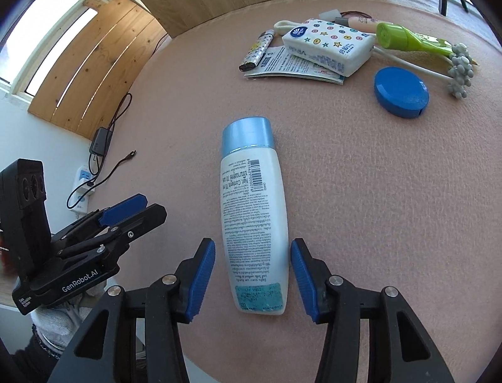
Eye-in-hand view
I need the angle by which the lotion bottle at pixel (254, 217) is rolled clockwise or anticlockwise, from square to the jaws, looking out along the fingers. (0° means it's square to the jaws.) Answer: 4° anticlockwise
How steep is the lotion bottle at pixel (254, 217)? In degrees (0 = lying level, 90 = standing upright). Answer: 3°
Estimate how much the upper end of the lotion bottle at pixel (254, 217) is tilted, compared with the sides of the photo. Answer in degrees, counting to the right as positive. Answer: -4
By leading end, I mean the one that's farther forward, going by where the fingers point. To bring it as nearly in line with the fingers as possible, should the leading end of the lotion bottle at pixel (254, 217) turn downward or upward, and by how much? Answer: Turn it 62° down
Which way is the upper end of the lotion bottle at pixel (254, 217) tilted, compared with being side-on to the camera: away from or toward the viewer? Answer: Away
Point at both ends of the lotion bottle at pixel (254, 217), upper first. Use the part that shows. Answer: (247, 116) and (261, 316)
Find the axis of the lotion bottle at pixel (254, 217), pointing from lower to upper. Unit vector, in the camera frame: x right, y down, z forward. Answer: x=-0.06, y=-0.97, z=0.24
